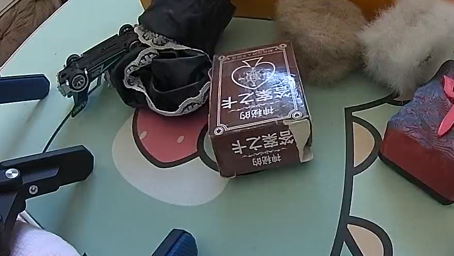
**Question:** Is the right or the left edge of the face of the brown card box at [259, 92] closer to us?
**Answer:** Right

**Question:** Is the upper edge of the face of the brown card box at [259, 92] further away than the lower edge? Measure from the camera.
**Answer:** Yes

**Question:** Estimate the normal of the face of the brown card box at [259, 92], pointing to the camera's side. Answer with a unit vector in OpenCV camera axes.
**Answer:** x=-0.29, y=-0.64, z=-0.71

